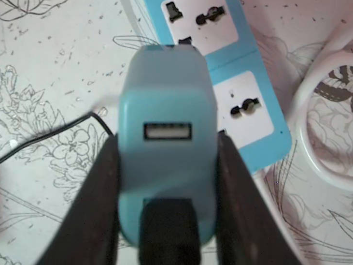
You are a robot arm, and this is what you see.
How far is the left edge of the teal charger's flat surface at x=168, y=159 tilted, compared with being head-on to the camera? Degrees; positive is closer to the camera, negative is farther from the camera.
2
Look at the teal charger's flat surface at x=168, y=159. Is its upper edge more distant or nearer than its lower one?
nearer
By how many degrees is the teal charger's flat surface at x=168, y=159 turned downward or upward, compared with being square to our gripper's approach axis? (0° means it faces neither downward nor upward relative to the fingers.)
30° up
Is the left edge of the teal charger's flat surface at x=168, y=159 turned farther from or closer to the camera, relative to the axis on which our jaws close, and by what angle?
1° closer
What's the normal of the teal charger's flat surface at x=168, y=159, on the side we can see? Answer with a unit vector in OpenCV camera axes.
[0.05, 0.36, -0.93]
